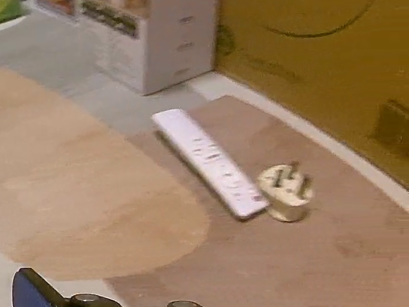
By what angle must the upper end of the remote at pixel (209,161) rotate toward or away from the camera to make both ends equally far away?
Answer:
turn it toward the camera by 30°
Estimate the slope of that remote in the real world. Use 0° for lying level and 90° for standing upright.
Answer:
5°
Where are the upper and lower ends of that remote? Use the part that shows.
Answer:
(158,108) and (257,217)
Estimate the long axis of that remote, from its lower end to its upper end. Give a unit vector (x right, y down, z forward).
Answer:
[-0.61, -0.61, 0.51]
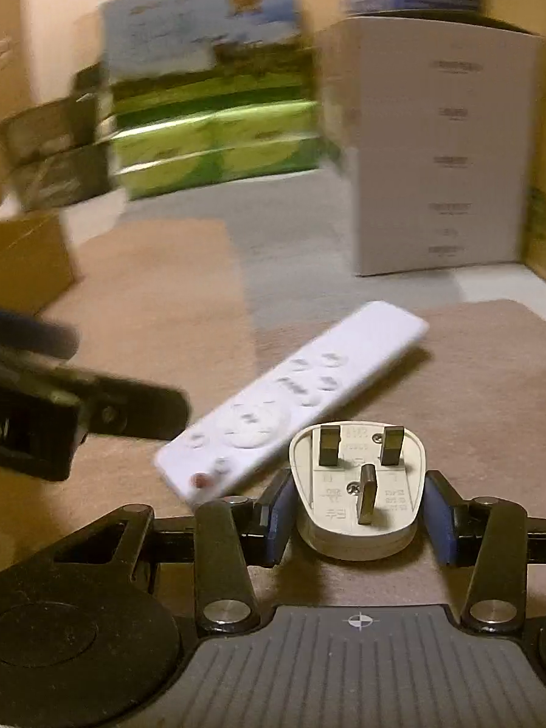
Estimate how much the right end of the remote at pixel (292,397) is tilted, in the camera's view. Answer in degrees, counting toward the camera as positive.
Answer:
-24
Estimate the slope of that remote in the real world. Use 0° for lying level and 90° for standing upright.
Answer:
5°
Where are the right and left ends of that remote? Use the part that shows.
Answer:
(414,306) and (171,489)
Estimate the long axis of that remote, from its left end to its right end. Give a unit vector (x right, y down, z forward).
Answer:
[0.76, -0.53, 0.38]
